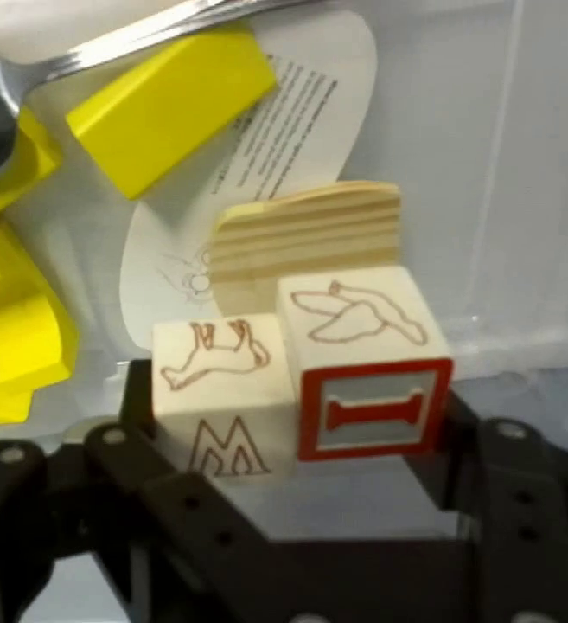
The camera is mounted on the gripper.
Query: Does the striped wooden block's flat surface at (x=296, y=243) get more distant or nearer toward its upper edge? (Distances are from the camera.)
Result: nearer
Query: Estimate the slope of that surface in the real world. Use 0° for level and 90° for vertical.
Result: 11°
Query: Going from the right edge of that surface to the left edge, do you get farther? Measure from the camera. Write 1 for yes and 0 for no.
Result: 0
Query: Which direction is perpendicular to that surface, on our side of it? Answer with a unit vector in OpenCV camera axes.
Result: (0.21, 0.49, -0.84)
